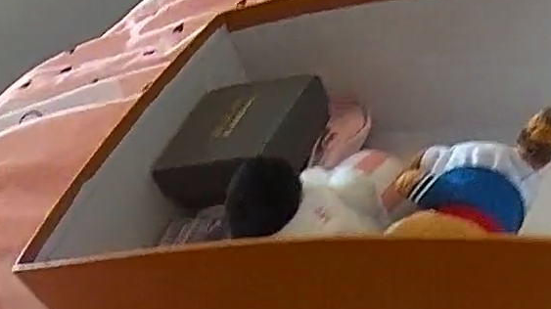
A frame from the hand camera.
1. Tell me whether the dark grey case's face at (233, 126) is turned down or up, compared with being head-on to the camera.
Up.
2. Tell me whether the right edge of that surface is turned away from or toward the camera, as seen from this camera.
Toward.
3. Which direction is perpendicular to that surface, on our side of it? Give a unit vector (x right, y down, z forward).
(-0.39, -0.75, -0.53)
